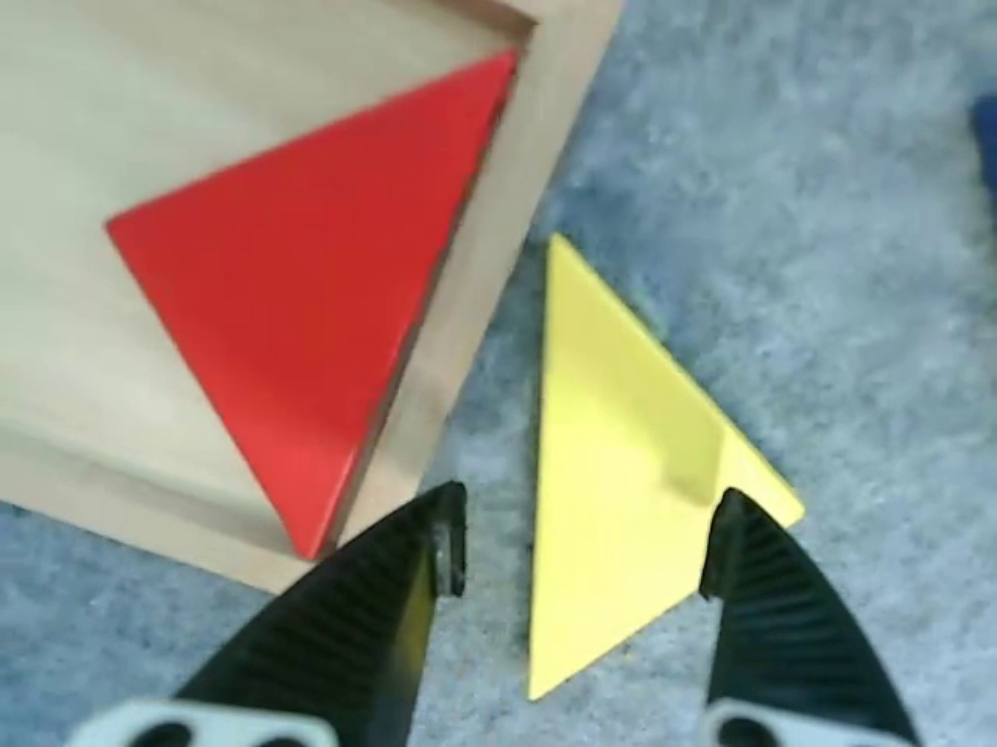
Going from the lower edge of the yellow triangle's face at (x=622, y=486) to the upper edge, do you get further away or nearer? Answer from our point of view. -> nearer
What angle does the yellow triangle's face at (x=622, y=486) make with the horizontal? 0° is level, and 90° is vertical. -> 1 degree
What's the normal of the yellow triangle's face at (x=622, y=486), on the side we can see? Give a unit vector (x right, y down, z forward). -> [-0.03, 0.38, -0.92]
